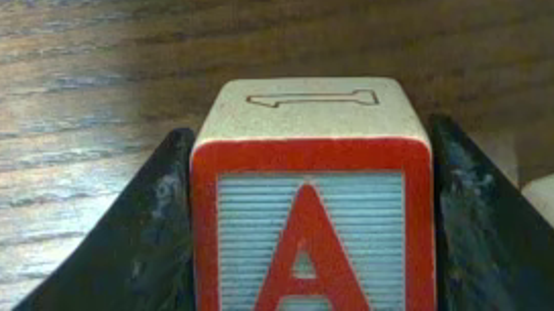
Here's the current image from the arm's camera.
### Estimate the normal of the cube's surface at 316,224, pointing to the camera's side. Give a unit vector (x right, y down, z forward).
x=-0.02, y=0.28, z=-0.96

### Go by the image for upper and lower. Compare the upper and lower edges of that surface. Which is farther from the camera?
Lower.

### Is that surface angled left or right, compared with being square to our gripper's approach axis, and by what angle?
1 degree right.

